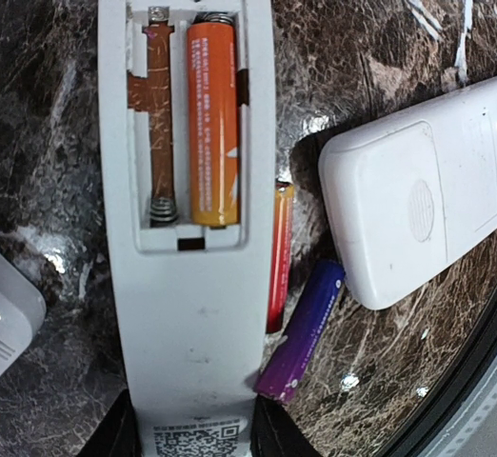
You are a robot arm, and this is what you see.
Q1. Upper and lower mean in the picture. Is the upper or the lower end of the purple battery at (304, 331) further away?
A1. The upper end

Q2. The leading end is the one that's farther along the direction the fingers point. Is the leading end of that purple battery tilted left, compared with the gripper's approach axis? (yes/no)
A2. No

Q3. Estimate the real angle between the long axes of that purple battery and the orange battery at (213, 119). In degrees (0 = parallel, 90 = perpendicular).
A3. 52 degrees

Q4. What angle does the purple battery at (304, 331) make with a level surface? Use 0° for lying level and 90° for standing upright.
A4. 31 degrees

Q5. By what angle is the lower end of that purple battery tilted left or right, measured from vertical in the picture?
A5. 24 degrees left

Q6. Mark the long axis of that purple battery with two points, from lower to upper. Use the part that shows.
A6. (270, 399) and (333, 262)

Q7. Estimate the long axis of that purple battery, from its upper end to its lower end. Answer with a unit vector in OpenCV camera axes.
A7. (-0.43, 0.76, -0.49)

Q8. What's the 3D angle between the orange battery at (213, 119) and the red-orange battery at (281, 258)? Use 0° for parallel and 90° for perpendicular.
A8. 4 degrees

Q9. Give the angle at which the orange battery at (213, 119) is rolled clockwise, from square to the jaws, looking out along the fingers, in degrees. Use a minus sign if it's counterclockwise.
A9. 1

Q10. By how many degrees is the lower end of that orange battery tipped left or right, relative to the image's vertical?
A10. 0 degrees

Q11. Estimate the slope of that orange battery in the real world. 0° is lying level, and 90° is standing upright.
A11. 0 degrees

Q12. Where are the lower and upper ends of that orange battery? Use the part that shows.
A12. (213, 226) and (211, 13)

